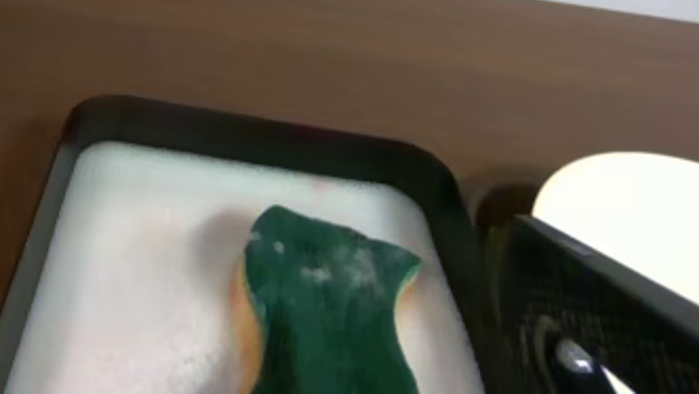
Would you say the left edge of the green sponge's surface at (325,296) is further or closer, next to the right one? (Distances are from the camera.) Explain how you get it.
Normal (right, down, forward): [0.30, -0.66, -0.68]
Result: Closer
